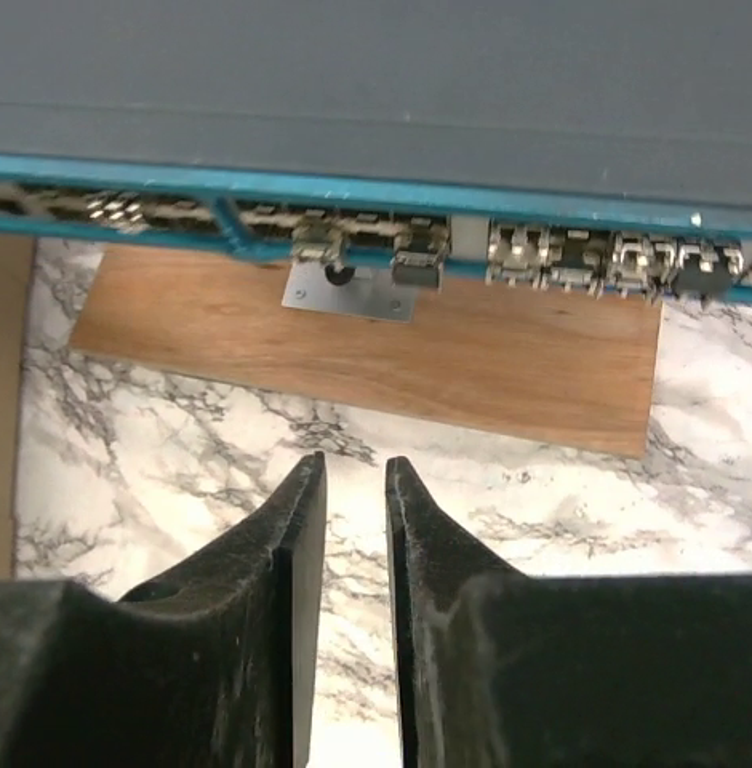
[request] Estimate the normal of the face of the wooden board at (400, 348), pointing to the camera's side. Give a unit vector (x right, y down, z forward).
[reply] [-0.18, -0.30, -0.94]
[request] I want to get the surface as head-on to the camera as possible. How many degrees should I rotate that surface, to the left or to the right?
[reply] Turn it right by 9°.
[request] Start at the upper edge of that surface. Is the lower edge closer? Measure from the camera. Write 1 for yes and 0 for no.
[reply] 1
